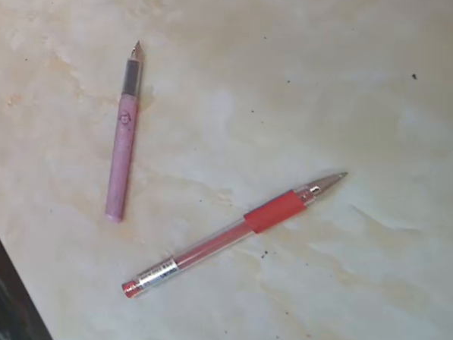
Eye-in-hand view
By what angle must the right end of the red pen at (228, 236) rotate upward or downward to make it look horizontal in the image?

Turn it 28° down

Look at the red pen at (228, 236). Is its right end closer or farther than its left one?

Closer

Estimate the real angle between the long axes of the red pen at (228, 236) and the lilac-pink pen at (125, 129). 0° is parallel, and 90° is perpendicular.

52°

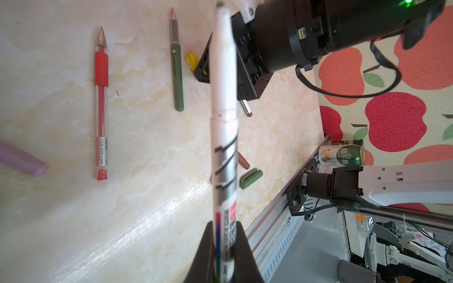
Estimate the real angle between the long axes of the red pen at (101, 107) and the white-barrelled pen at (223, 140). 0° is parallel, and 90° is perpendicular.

17°

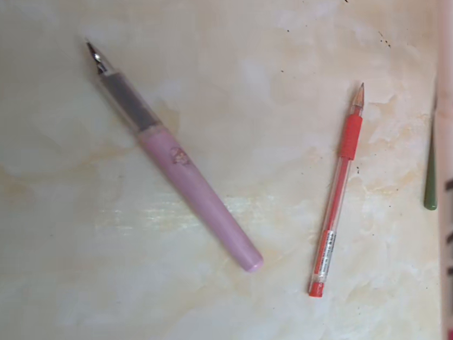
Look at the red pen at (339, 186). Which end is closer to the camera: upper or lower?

Lower

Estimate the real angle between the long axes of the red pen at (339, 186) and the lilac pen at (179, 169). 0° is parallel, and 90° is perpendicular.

51°

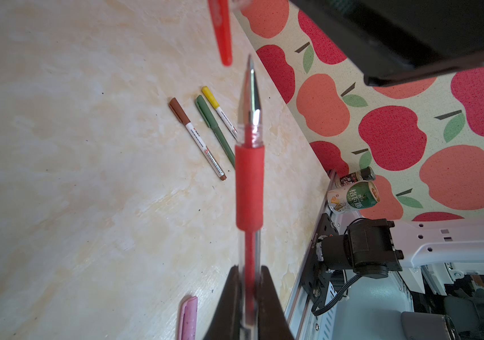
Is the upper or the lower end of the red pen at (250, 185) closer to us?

Upper

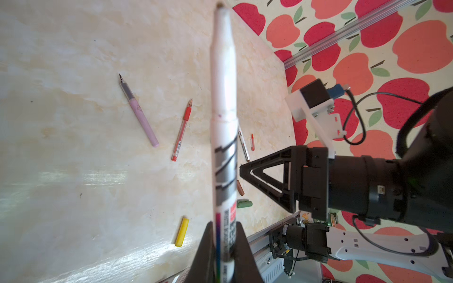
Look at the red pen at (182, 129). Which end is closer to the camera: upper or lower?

Lower

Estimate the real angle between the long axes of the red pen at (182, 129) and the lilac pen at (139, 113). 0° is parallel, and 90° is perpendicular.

50°

